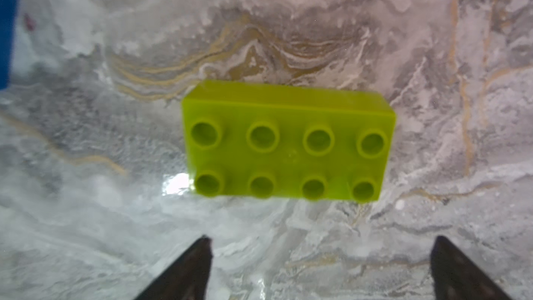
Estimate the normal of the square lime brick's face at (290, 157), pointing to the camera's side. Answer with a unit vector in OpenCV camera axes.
x=-0.11, y=0.49, z=-0.86
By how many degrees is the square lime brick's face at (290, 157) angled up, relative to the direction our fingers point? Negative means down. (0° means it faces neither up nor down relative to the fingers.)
6
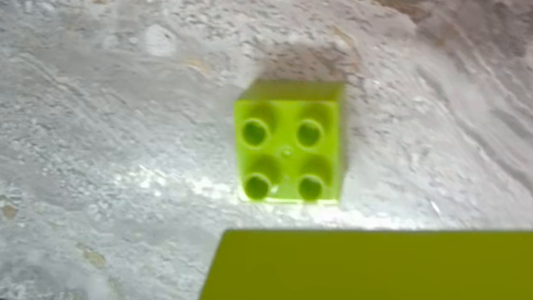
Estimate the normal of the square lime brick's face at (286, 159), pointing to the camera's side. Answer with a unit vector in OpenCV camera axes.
x=-0.27, y=0.35, z=-0.90
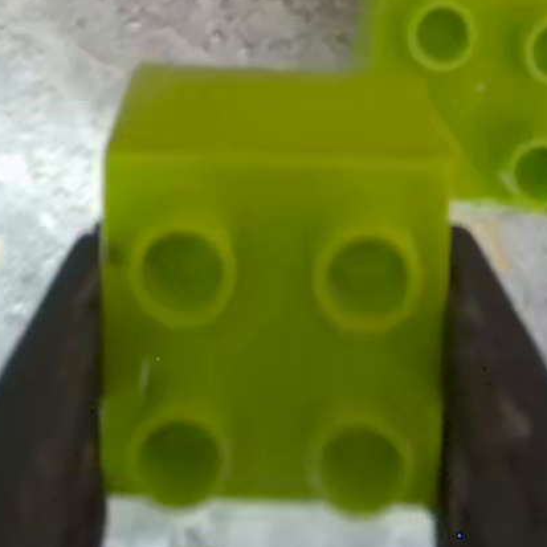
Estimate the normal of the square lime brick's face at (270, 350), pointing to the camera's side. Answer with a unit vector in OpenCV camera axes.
x=-0.05, y=0.42, z=-0.91
